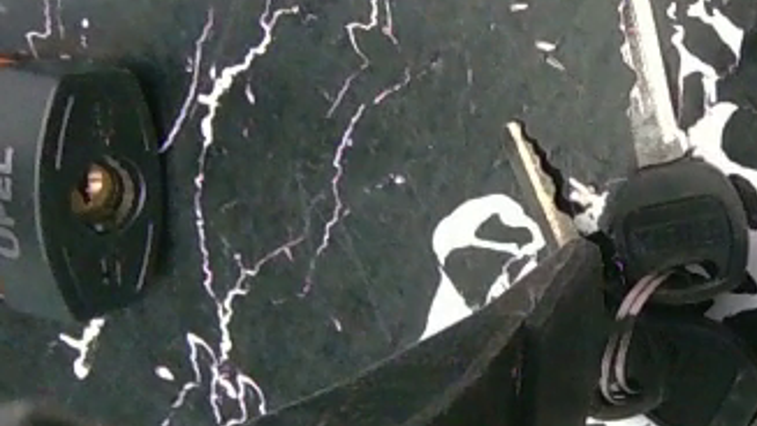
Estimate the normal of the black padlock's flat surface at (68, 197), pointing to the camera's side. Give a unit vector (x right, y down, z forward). x=0.80, y=0.18, z=-0.58
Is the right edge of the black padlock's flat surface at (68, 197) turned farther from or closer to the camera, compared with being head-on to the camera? farther from the camera
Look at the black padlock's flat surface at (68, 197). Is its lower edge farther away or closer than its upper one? farther away
